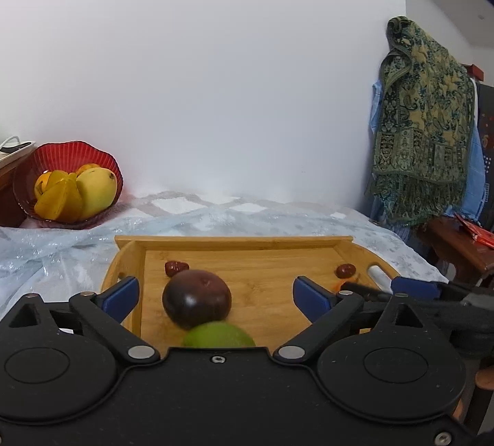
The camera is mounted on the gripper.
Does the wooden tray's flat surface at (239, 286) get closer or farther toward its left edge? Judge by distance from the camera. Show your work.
Normal (right, down, forward): (0.17, -0.87, -0.46)
Result: Closer
